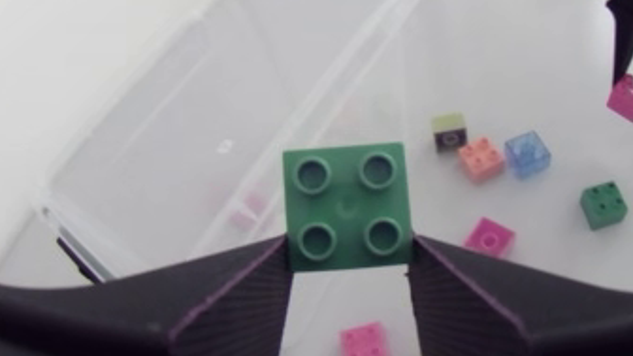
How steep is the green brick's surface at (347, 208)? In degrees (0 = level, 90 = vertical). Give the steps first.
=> Normal (right, down, forward): x=-0.08, y=-0.12, z=-0.99
Up: x=-0.30, y=-0.58, z=-0.76
Result: 33 deg
